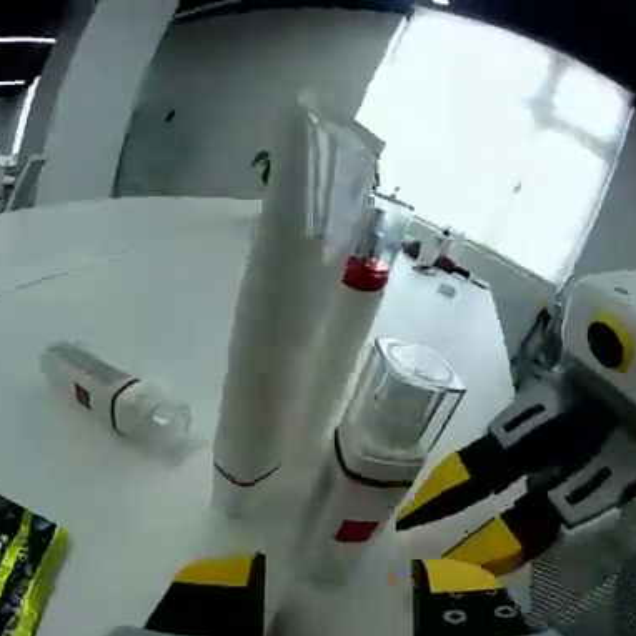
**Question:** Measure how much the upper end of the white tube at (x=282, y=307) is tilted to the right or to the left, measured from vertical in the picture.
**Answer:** 16° to the right.

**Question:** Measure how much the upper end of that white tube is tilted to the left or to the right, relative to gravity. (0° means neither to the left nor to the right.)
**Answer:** 0°.

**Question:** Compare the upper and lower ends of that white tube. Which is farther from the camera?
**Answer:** The lower end.

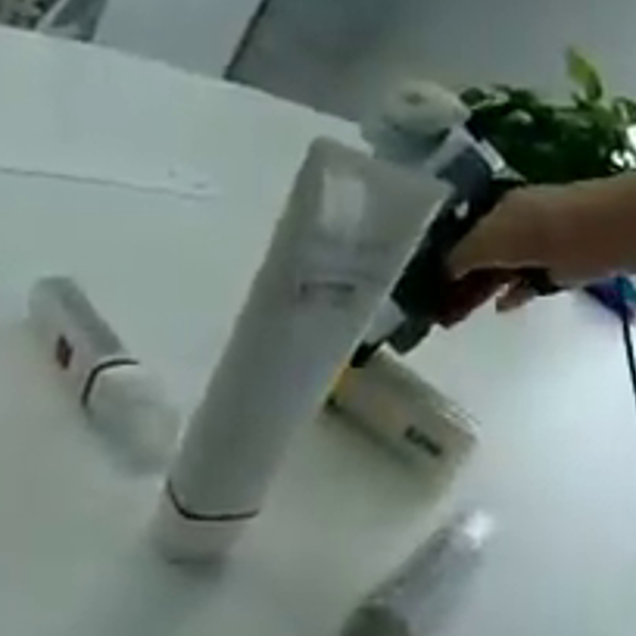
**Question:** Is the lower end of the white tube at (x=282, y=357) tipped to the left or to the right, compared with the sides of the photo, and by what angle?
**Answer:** 28° to the left.

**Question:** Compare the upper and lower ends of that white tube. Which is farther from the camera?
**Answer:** The lower end.

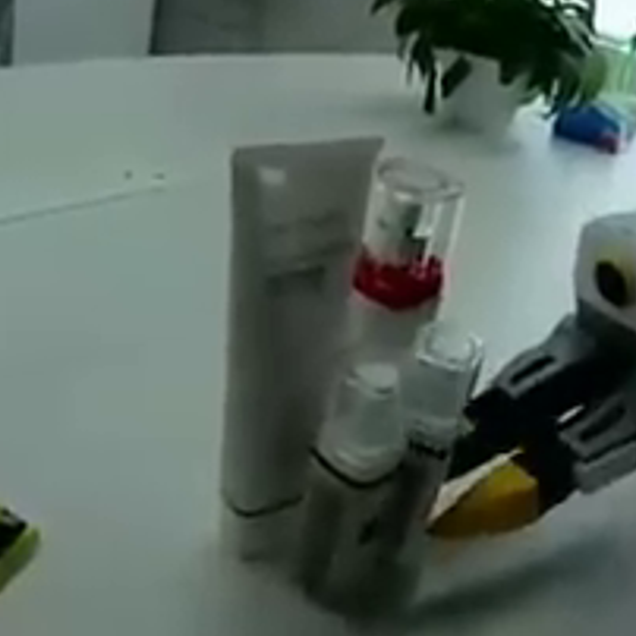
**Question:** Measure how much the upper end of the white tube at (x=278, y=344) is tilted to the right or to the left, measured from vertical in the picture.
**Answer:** 7° to the right.

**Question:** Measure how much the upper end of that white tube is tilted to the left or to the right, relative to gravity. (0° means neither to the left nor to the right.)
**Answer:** 1° to the left.

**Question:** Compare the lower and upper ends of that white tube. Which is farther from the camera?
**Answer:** The lower end.

